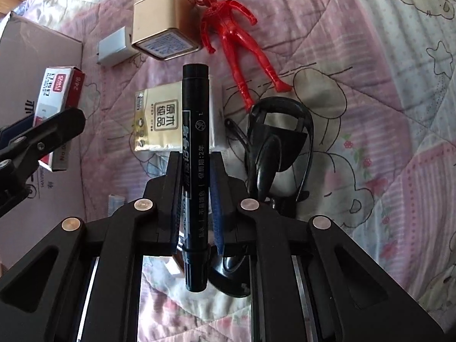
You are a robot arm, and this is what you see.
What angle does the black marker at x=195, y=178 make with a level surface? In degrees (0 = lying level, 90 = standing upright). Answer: 5°
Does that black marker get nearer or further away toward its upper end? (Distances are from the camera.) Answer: nearer
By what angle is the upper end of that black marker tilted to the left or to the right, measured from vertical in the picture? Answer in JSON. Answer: {"direction": "none", "degrees": 0}
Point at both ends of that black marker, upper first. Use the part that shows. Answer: x=194, y=63 and x=196, y=291
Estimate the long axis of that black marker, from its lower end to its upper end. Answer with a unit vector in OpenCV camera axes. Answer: (0.00, -0.98, -0.18)
